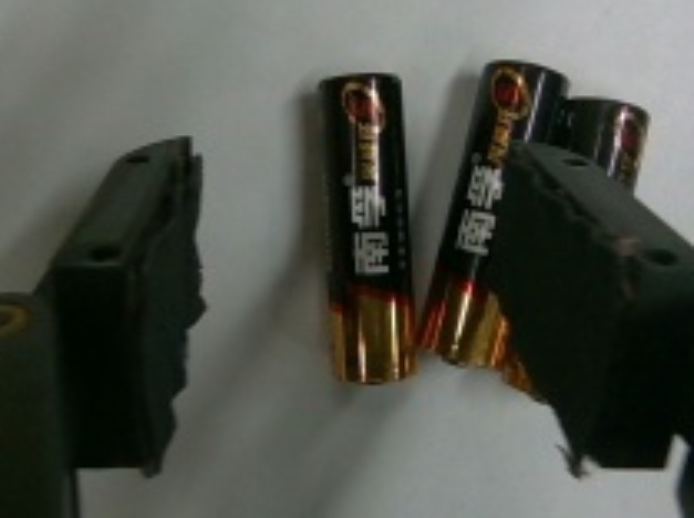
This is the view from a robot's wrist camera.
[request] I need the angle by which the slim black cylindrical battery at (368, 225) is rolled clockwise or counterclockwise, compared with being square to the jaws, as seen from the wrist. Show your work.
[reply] Ends: upper (358, 74); lower (378, 380)
Axis, lower to upper (right, down, forward): [-0.06, -0.99, -0.13]
Fingers: [-0.08, -0.41, 0.91]
Result: 4 degrees CCW
